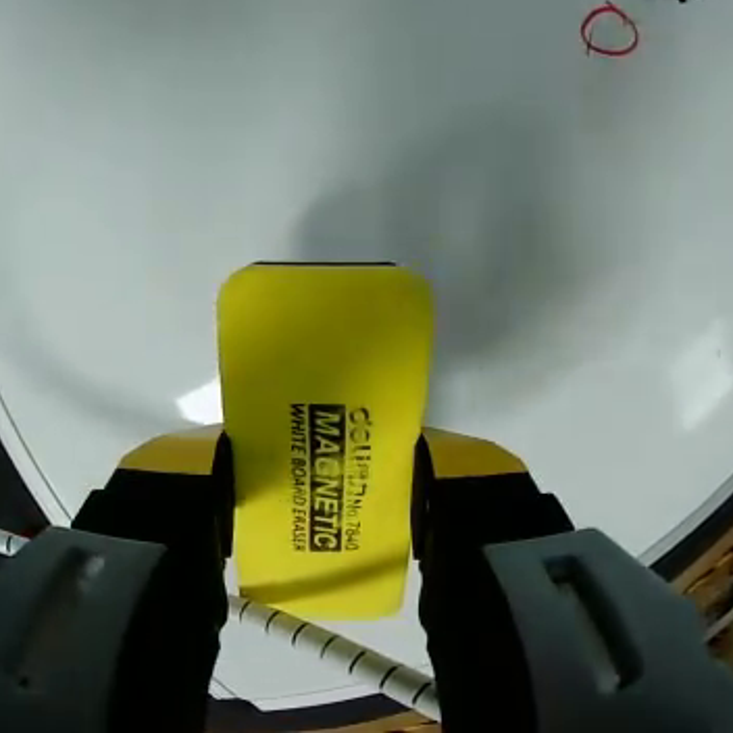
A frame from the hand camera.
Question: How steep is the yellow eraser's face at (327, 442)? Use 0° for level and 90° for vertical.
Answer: 3 deg

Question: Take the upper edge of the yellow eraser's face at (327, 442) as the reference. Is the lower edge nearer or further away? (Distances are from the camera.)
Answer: further away

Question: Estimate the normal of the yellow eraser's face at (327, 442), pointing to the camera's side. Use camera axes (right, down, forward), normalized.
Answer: x=0.09, y=0.27, z=-0.96

